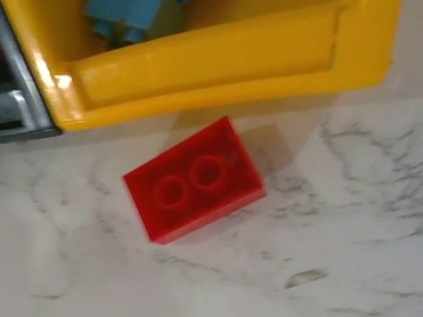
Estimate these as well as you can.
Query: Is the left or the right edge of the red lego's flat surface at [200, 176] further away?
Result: the left edge
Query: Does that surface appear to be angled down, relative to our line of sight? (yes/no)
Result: no
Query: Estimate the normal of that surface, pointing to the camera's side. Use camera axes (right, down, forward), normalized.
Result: (-0.19, -0.20, -0.96)
